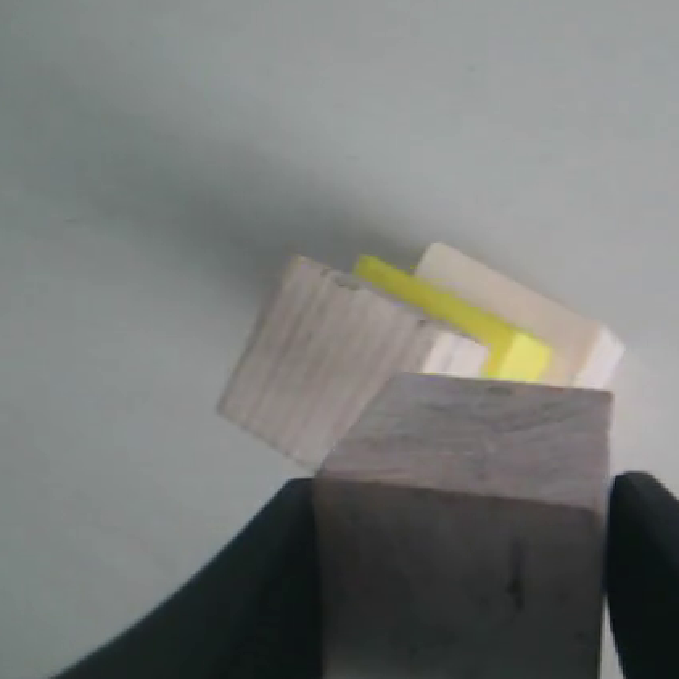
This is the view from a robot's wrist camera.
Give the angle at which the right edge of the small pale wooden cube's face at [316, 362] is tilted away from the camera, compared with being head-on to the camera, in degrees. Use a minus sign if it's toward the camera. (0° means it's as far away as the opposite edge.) -30
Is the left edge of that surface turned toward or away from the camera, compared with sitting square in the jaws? away from the camera
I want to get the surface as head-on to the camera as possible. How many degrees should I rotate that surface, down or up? turn it 4° down
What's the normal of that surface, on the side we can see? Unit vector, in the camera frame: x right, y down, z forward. [-0.47, -0.09, -0.88]
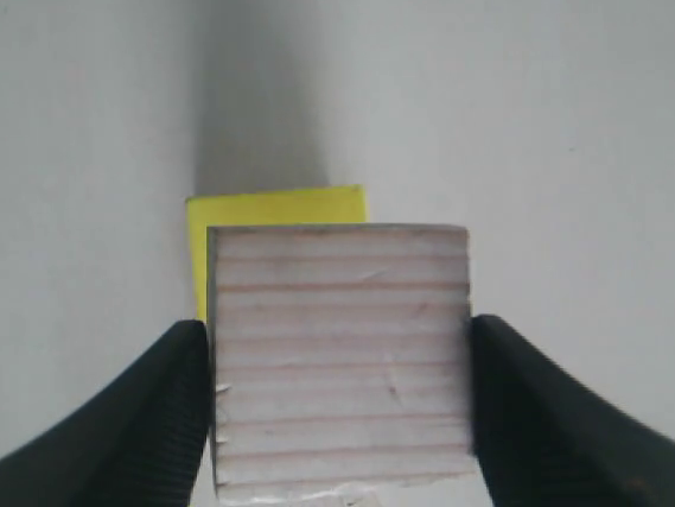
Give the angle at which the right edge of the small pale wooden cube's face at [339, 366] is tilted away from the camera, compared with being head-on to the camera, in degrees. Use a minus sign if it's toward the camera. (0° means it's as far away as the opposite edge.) 12
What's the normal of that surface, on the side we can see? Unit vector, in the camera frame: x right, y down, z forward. [0.20, -0.02, -0.98]
